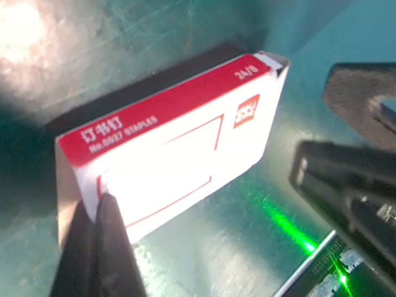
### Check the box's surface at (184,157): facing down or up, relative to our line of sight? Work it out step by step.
Normal (right, down, forward): (0.66, 0.60, -0.44)
Result: Down

